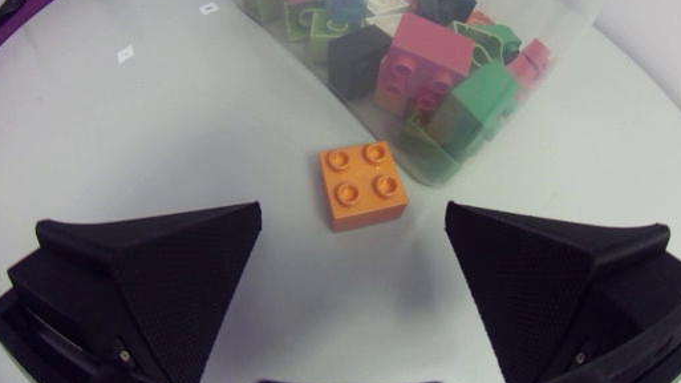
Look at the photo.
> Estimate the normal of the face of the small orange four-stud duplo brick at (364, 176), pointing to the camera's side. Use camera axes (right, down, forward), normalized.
[0.01, -0.38, -0.93]
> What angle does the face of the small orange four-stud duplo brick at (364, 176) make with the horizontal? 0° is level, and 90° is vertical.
3 deg
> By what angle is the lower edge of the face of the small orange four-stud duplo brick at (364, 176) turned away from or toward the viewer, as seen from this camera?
toward by 25 deg
